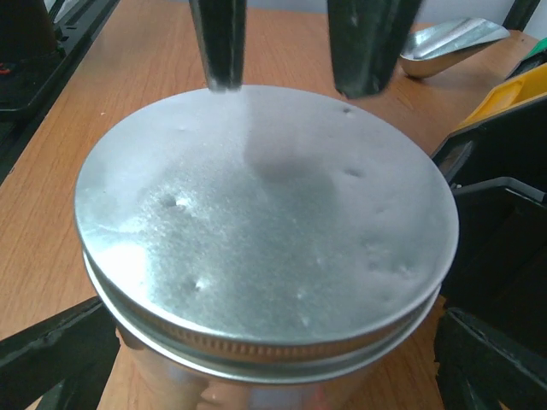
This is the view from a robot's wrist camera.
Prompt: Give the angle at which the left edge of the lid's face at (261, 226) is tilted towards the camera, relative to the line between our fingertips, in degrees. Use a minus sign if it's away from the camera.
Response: 5

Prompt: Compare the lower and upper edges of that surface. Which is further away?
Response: upper

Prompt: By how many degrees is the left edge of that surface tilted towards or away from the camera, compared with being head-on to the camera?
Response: towards by 4 degrees

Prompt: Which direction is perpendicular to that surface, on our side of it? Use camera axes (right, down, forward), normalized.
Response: (0.08, -0.66, -0.74)

